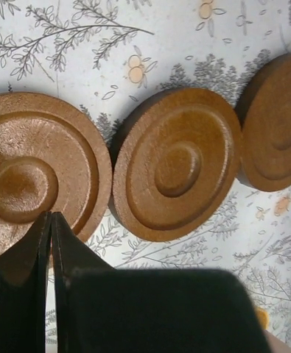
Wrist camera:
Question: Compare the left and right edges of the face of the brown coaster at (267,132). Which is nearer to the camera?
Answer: the left edge

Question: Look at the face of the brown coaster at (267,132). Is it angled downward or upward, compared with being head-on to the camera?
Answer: downward

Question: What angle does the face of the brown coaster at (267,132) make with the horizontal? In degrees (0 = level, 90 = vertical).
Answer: 0 deg

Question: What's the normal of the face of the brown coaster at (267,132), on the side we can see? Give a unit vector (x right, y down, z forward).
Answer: (0.59, 0.30, -0.75)

